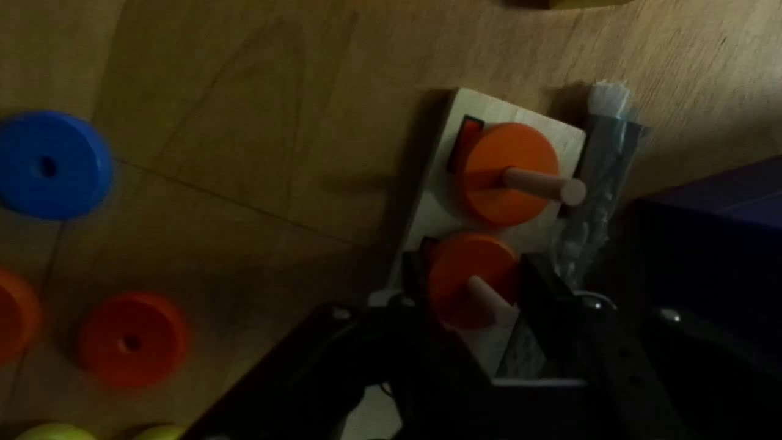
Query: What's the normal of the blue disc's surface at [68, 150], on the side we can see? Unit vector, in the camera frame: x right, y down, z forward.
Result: (0.12, 0.20, -0.97)
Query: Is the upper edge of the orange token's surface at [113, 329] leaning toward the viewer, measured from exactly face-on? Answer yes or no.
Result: Yes
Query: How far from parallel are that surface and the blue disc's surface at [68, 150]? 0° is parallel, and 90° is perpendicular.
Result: 2°
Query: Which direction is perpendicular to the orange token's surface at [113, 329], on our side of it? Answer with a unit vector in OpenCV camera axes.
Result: (0.11, 0.17, -0.98)
